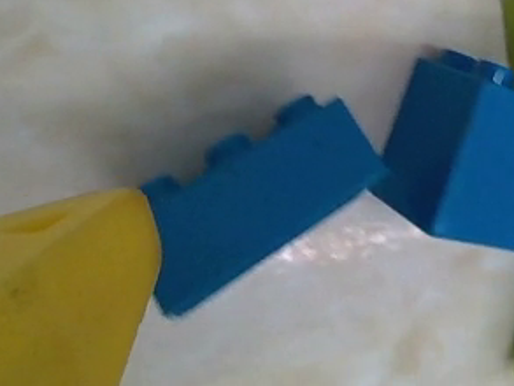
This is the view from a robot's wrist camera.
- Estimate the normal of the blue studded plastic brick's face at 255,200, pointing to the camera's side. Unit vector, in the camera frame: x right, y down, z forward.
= (0.07, -0.12, -0.99)
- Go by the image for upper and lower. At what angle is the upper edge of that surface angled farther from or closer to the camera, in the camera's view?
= 7° farther from the camera
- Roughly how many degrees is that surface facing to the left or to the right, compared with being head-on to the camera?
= 4° to the right
